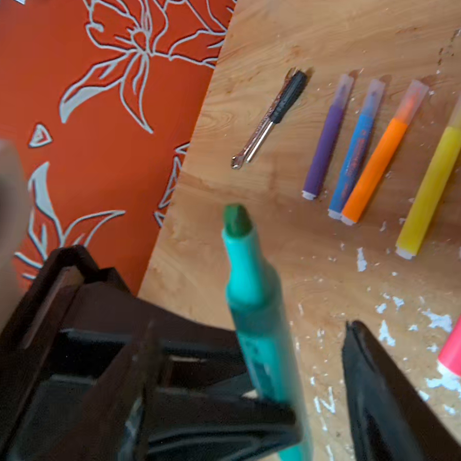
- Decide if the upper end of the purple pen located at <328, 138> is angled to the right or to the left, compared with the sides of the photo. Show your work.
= Ends: upper <348, 74>; lower <308, 199>
Result: To the right.
